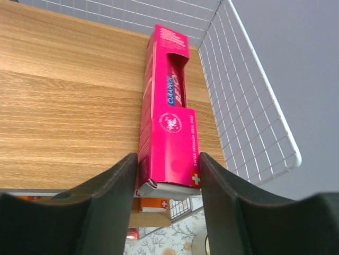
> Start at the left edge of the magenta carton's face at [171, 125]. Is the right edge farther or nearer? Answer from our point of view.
farther
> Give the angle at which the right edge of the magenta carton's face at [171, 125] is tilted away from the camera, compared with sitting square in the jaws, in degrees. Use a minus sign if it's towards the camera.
19
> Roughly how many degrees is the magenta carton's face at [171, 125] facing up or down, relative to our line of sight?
34° up
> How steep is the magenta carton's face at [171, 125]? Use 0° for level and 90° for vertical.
1°
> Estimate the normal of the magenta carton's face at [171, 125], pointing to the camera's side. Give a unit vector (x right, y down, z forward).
[0.33, -0.53, -0.79]
